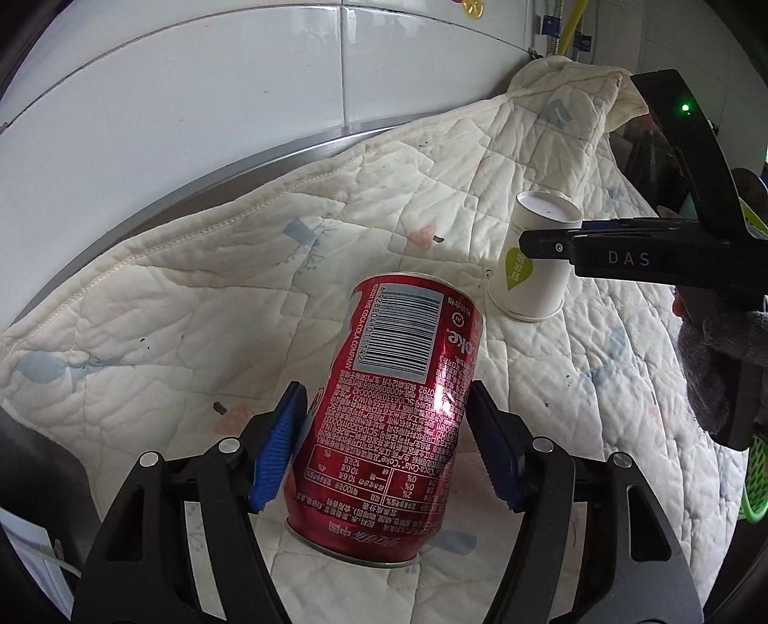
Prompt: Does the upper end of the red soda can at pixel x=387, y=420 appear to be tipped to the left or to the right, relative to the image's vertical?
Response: Right

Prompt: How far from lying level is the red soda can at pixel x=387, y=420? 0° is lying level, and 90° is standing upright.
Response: 10 degrees

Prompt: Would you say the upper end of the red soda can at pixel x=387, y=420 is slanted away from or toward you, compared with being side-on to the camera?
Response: Away

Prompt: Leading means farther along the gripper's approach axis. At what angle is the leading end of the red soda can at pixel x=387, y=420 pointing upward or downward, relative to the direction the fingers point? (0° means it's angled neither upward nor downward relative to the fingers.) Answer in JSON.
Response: {"direction": "up", "degrees": 44}

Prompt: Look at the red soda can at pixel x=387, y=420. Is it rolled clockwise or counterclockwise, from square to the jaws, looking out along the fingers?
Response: CW

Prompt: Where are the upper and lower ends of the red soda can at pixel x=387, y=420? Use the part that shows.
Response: x=424, y=275 and x=346, y=560

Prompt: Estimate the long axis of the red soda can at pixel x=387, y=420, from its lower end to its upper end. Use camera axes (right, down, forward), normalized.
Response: (0.26, -0.84, 0.48)

